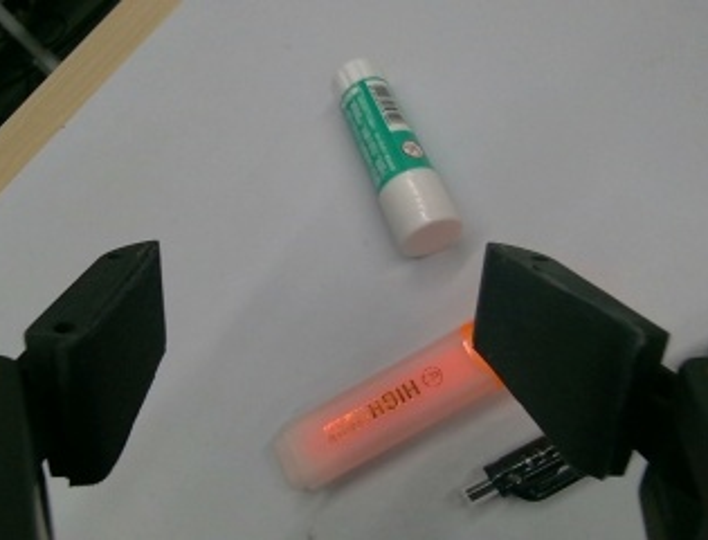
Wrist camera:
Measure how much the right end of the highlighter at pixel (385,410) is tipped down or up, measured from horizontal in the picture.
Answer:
Up by 29 degrees
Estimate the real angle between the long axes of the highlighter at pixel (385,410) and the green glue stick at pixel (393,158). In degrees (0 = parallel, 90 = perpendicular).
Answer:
80 degrees
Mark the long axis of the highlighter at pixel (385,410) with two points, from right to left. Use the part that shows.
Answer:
(490,352) and (281,468)
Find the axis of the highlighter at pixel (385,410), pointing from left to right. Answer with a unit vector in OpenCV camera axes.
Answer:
x=0.86, y=-0.51, z=0.04
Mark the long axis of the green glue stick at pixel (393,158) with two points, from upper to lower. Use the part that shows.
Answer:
(347,63) and (438,250)
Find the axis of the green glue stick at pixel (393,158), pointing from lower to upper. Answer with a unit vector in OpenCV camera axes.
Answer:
x=-0.32, y=-0.85, z=0.43
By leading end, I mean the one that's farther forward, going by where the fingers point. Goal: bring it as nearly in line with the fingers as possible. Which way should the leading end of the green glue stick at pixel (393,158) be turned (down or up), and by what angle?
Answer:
Turn it down by 44 degrees
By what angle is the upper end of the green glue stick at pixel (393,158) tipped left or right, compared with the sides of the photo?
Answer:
Left by 26 degrees
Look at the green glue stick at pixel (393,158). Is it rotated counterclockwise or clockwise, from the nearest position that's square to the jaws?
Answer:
Counterclockwise
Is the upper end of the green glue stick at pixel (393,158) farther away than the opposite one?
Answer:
Yes
